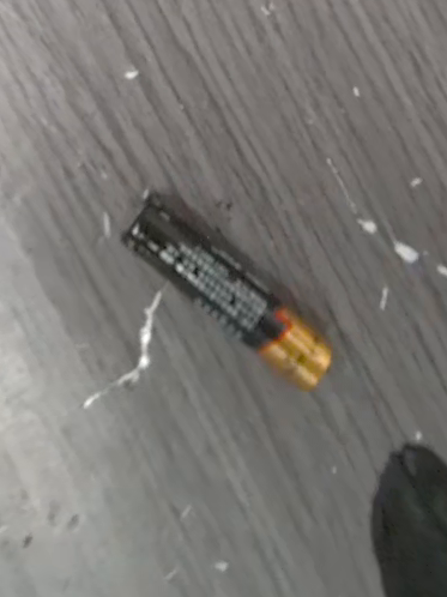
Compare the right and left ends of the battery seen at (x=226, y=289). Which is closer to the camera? left
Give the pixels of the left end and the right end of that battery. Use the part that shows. (x=136, y=210) and (x=324, y=375)
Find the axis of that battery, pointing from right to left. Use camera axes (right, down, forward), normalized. x=-0.76, y=-0.60, z=-0.24
